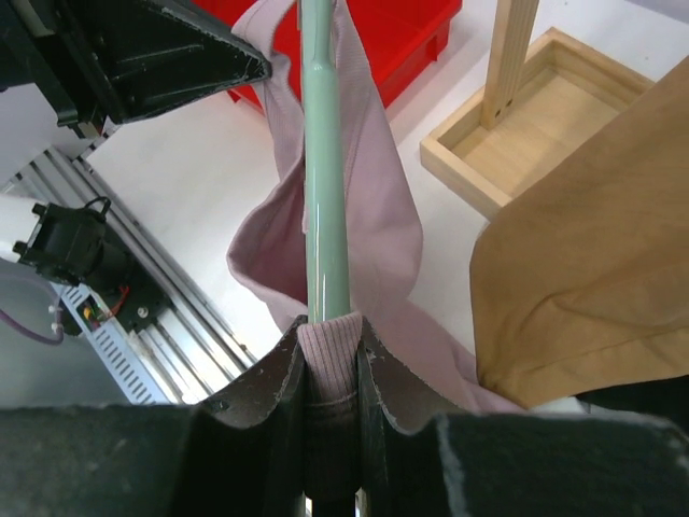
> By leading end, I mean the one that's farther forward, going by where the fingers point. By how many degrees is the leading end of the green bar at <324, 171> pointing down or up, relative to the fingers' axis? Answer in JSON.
{"direction": "up", "degrees": 19}
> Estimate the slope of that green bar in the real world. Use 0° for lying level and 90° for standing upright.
1°
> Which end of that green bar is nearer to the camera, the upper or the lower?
Lower
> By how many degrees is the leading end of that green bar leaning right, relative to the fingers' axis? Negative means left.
-4
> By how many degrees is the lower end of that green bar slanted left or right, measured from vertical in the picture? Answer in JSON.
{"direction": "right", "degrees": 3}
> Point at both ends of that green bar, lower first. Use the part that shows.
<332, 320> and <314, 0>
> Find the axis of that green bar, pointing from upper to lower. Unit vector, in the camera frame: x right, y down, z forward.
(0.07, 0.93, -0.36)
